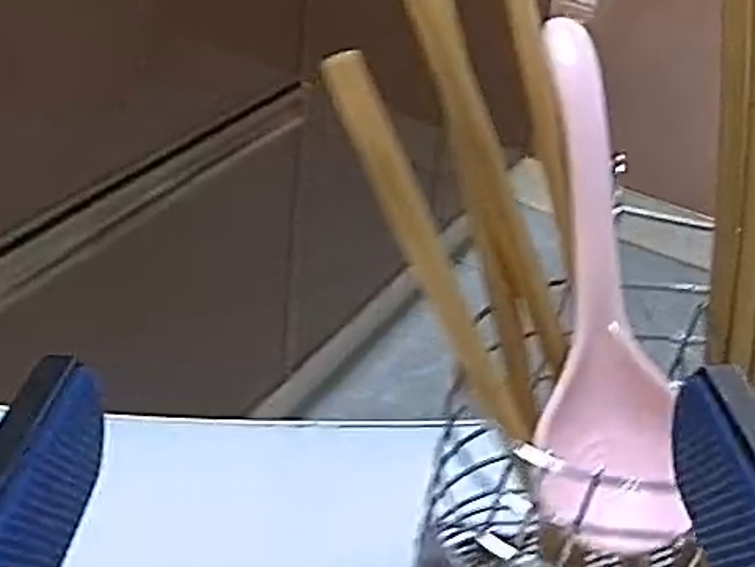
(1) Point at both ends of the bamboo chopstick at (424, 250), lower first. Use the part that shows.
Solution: (513, 446) and (335, 54)
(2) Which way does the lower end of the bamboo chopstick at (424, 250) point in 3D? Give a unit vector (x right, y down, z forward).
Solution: [0.40, 0.83, 0.38]
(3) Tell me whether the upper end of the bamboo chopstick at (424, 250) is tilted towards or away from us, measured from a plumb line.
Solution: Away from us
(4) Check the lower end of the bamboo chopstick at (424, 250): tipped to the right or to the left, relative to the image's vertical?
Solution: To the right
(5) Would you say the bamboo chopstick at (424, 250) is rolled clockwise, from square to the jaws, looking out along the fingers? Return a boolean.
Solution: False
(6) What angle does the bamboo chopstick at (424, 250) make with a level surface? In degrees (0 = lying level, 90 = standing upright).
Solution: 58°
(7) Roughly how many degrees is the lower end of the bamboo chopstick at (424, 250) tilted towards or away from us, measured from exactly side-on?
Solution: Away from us by 23°
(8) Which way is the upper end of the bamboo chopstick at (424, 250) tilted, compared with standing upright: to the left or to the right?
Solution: To the left
